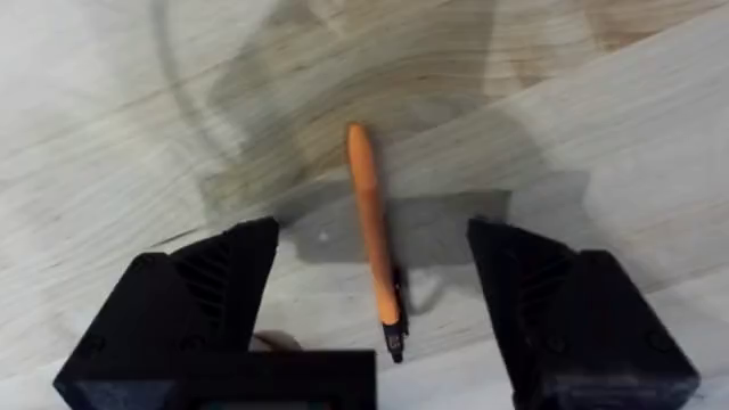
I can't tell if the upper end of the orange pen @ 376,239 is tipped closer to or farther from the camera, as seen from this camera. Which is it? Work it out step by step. Ends: upper 354,123; lower 399,362
Axis, lower to upper (right, down, forward): [-0.17, -0.87, -0.46]
Result: closer to the camera
